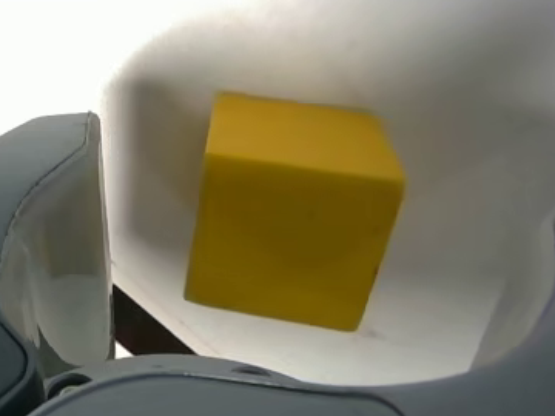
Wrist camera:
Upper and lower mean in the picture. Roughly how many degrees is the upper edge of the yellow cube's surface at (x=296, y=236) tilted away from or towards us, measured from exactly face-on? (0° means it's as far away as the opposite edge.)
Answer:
28 deg towards
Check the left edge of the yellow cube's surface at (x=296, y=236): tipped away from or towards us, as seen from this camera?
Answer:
towards
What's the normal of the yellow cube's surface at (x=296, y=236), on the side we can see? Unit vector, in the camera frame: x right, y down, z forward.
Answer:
[0.11, 0.42, -0.90]
